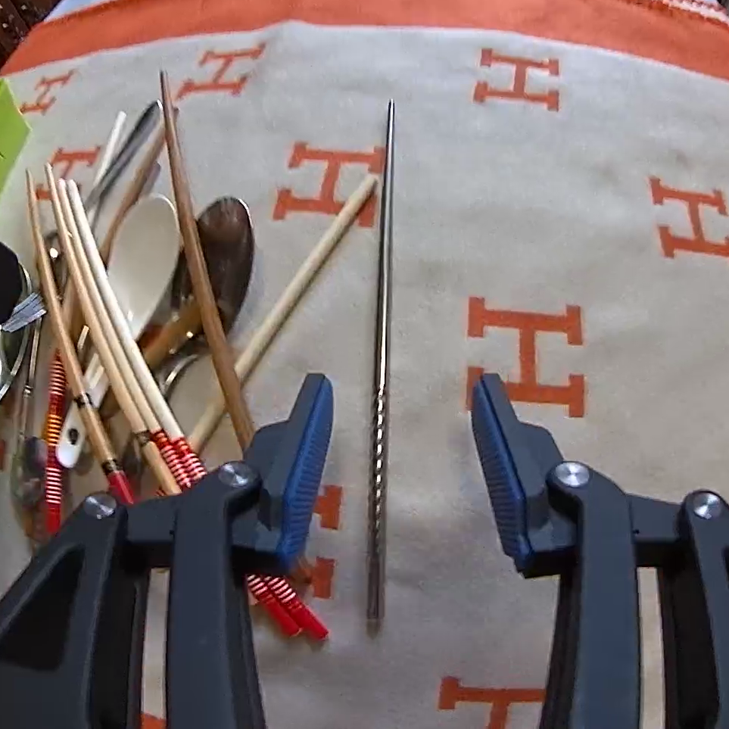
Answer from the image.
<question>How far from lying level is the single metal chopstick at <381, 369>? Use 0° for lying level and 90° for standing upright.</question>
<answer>0°.</answer>
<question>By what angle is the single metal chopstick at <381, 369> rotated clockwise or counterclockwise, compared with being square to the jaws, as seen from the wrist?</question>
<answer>CW by 1°.</answer>
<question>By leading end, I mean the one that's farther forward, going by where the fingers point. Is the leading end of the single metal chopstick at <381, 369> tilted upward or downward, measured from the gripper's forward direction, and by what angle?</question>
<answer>Up by 50°.</answer>
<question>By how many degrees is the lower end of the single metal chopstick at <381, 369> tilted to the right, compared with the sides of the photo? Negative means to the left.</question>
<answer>-2</answer>
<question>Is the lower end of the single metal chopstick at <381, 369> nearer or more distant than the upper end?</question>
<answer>Nearer.</answer>
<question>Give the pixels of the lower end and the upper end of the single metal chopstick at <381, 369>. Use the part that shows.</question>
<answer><375, 634> and <391, 99></answer>
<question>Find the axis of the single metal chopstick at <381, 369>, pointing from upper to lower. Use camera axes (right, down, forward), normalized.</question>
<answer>[-0.04, 0.97, -0.23]</answer>
